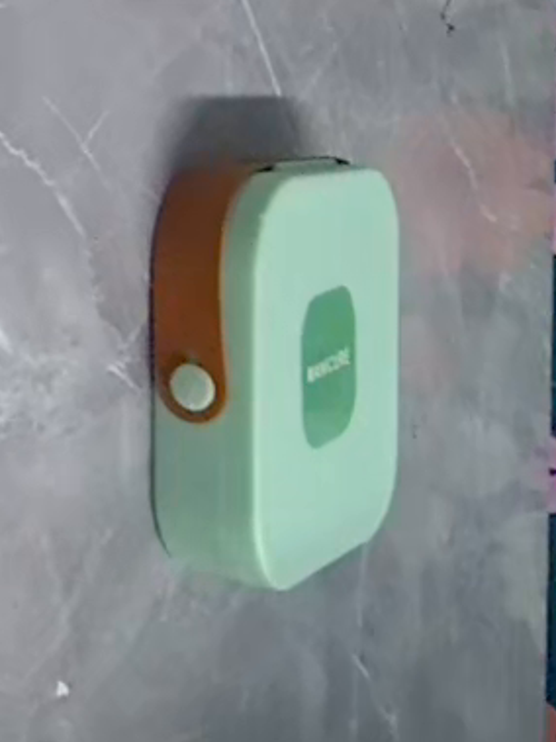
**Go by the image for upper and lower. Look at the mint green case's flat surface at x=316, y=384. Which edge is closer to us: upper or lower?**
Upper.

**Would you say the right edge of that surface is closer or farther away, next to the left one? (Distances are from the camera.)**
Farther away.

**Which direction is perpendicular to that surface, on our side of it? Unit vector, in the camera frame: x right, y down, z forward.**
[0.92, 0.11, -0.37]

